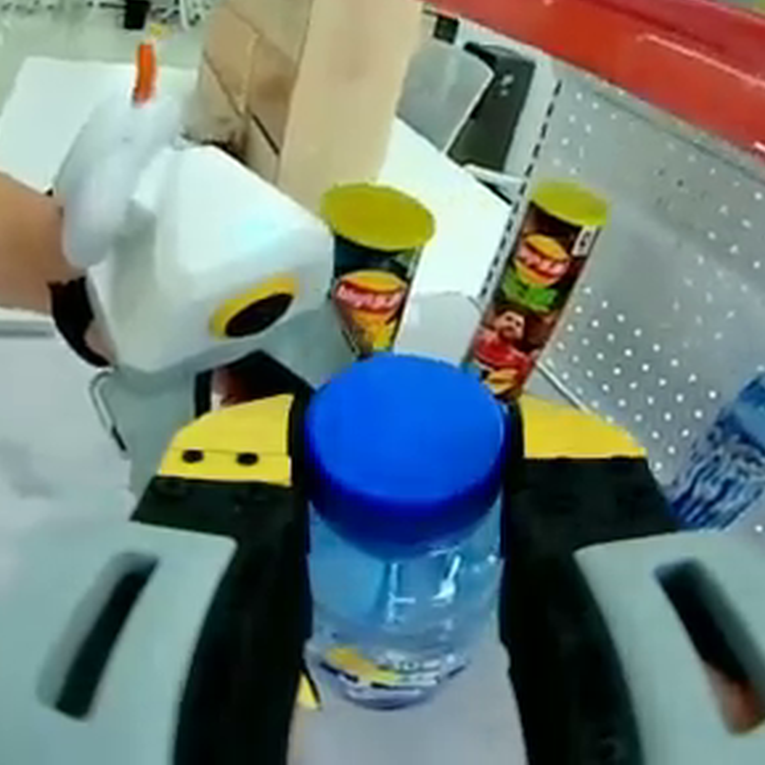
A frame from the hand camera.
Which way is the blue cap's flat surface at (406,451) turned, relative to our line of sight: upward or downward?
up
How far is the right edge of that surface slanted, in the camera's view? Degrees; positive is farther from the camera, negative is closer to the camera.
5
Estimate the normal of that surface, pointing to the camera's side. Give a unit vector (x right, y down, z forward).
(0.04, -0.52, -0.85)
